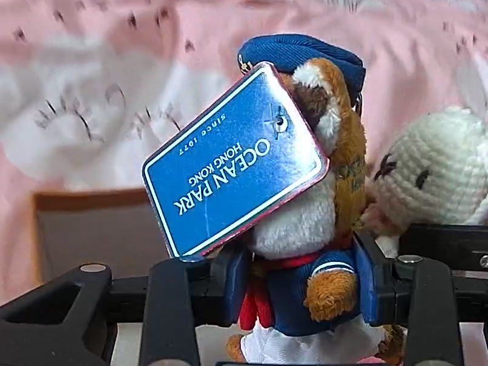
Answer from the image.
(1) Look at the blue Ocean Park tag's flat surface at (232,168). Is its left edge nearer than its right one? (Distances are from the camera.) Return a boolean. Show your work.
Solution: Normal (right, down, forward): x=-0.50, y=-0.07, z=-0.86
Result: false
